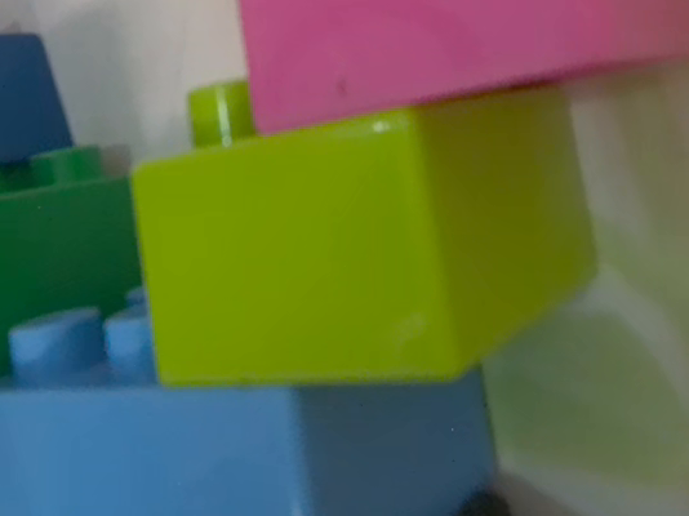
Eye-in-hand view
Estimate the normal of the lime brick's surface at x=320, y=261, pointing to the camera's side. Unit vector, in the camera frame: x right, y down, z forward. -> (-0.51, 0.21, -0.83)
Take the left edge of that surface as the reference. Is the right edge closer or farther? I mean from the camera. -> closer
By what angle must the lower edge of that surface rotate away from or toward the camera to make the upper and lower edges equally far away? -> turn it 15° toward the camera
